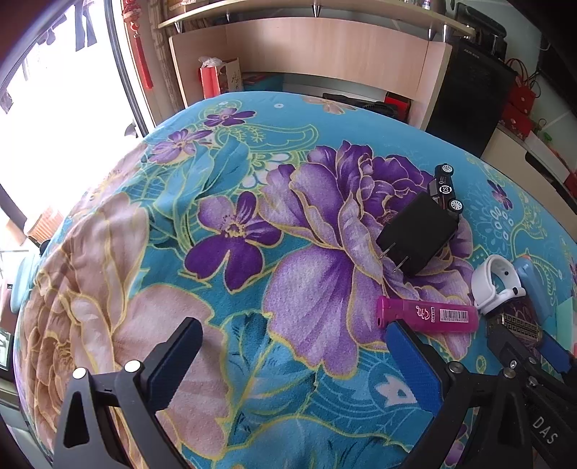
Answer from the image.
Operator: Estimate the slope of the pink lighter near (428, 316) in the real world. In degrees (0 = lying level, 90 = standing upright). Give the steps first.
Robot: Ends: right (478, 323); left (376, 307)
Axis, left to right (right, down, forward): x=0.97, y=0.19, z=-0.17
Up: x=0.01, y=-0.57, z=-0.82
Result: 2°
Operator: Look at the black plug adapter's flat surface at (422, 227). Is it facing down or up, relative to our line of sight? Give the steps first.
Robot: Normal (right, down, forward): x=-0.07, y=-0.49, z=-0.87
Result: up
